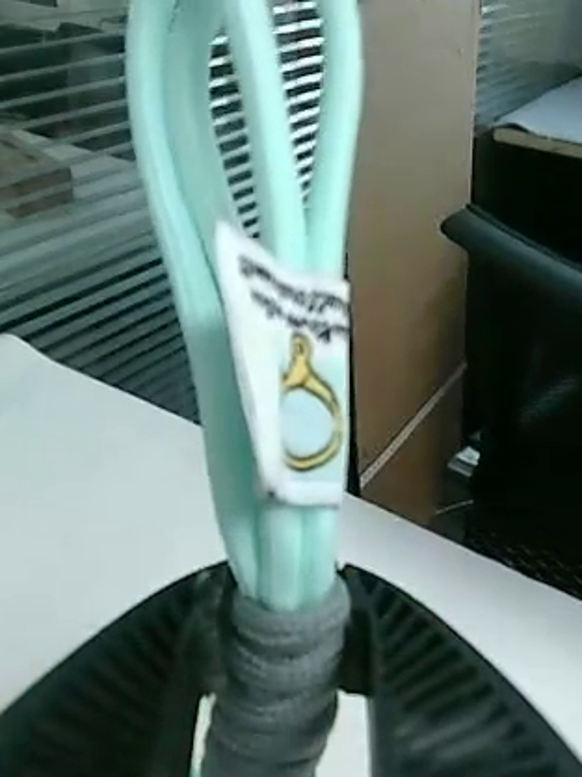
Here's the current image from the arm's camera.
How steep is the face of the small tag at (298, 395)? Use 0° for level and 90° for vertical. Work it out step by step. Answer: Normal (right, down, forward): [0.58, 0.03, -0.81]
Up: [0.04, -0.84, -0.55]
Result: 64 degrees
